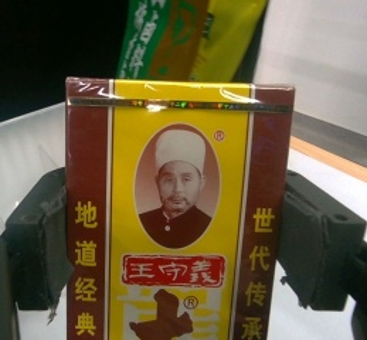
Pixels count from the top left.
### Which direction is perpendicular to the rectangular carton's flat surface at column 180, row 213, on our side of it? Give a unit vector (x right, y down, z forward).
[0.14, 0.14, -0.98]

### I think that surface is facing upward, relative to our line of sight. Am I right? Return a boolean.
false

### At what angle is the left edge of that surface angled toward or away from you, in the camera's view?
toward me by 7 degrees

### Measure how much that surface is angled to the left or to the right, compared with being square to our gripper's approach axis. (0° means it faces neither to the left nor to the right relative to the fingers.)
0 degrees

